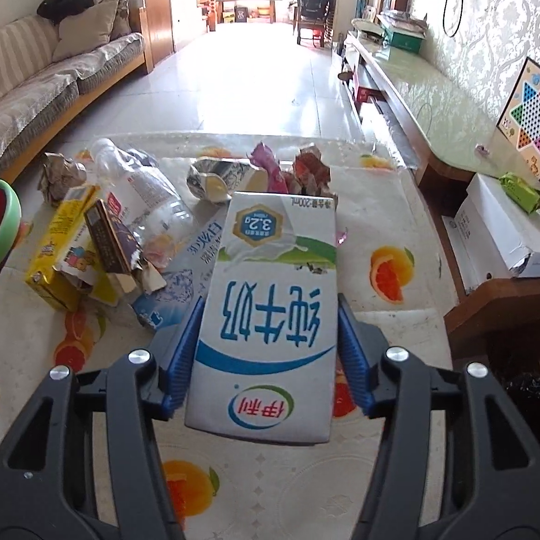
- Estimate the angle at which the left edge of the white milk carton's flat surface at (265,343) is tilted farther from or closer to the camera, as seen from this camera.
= farther by 4 degrees
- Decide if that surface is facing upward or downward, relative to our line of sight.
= up
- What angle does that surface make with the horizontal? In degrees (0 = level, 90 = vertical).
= 6 degrees
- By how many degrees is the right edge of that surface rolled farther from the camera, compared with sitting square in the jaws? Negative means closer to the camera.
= -3
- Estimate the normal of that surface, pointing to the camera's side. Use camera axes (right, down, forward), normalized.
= (-0.05, -0.48, -0.87)
